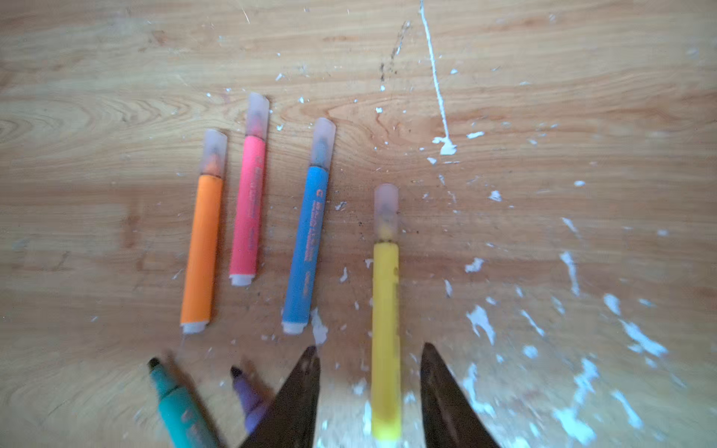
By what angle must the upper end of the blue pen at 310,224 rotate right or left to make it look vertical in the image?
turn it 8 degrees left
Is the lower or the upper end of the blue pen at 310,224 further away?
upper
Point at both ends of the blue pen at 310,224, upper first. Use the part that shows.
326,118 and 294,334
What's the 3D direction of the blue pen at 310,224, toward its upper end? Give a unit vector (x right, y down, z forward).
[0.10, -0.97, 0.24]
